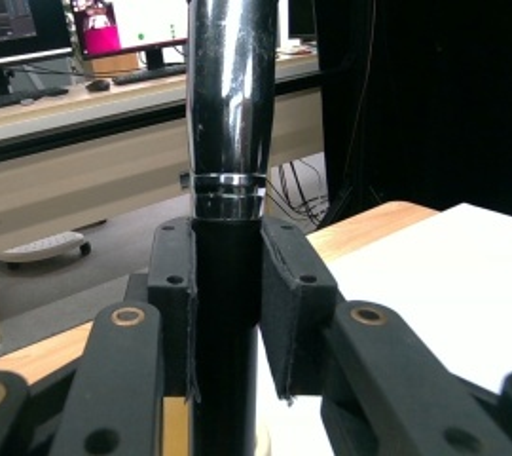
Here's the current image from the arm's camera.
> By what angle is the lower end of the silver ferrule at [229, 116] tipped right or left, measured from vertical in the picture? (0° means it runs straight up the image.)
1 degree left
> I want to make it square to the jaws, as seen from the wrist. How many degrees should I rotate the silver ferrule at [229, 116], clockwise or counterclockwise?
0 degrees
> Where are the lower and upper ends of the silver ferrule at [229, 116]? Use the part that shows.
[227, 220] and [232, 0]
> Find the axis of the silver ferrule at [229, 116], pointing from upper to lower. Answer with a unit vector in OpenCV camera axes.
[-0.04, 0.98, 0.20]
